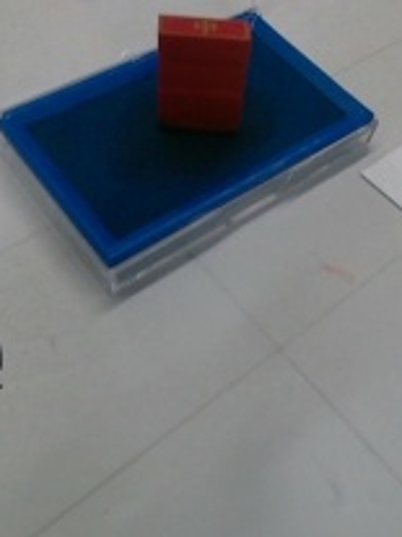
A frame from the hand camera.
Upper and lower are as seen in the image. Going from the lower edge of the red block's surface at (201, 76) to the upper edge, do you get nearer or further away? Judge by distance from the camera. Nearer
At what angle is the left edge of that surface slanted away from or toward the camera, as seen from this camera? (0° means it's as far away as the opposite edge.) Away by 2 degrees
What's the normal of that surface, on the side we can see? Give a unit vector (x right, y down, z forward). (-0.02, 0.82, -0.58)
